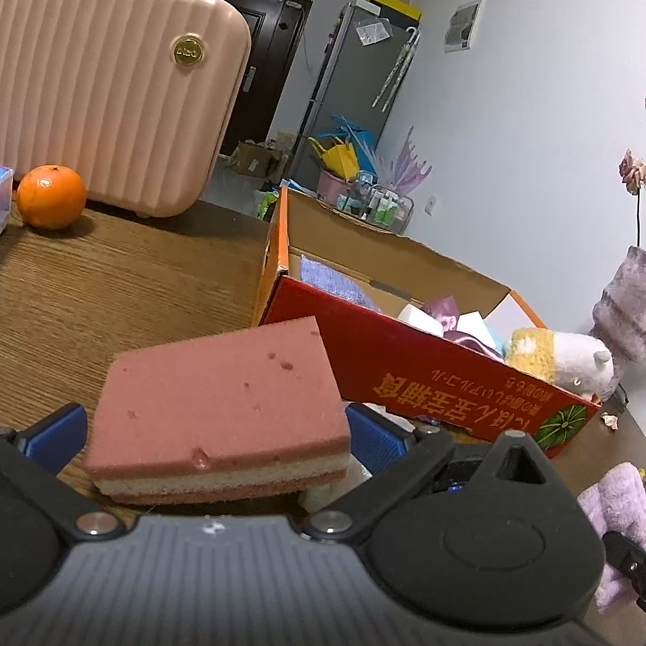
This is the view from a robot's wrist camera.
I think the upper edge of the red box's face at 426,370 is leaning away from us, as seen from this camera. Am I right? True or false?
False.
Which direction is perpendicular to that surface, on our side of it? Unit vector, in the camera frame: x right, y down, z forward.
(0.04, 0.57, -0.82)
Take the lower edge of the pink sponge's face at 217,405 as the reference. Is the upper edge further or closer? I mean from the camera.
Further.
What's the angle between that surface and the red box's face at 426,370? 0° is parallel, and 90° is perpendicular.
86°.
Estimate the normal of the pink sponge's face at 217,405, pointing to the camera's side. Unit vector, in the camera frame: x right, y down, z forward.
(-0.06, -0.77, -0.64)
